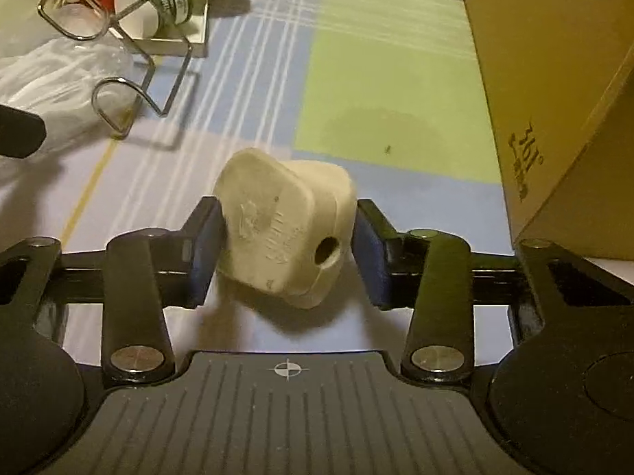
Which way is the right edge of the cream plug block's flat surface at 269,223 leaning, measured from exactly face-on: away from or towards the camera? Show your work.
Normal (right, down, forward): (-0.62, 0.00, -0.78)
Result: towards the camera

